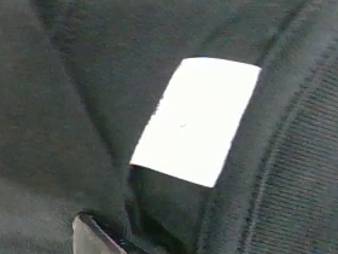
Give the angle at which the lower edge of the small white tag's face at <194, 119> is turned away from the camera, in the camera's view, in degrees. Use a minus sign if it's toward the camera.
31
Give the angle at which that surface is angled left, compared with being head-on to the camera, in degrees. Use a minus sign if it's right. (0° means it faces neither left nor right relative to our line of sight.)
-2
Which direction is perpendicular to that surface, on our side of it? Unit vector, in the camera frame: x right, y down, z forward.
[-0.01, 0.52, -0.85]
